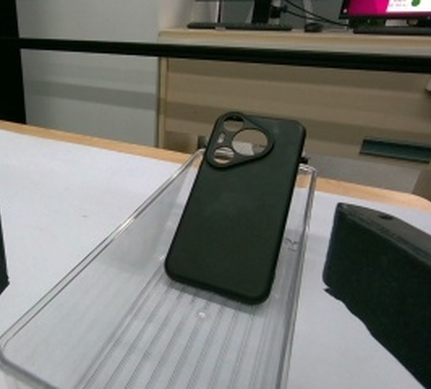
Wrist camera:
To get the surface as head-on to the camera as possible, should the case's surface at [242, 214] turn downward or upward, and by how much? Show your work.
Normal (right, down, forward): (-0.06, -0.49, -0.87)
Result: turn it down by 26°
